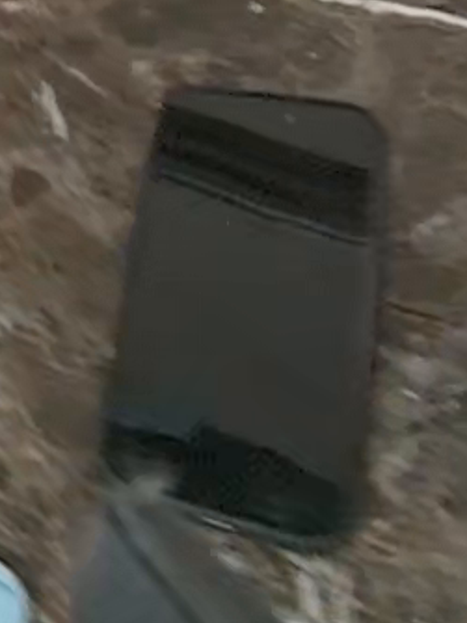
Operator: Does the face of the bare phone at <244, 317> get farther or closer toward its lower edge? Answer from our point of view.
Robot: closer
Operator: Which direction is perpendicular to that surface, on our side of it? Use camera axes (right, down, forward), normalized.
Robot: [-0.06, -0.50, -0.87]
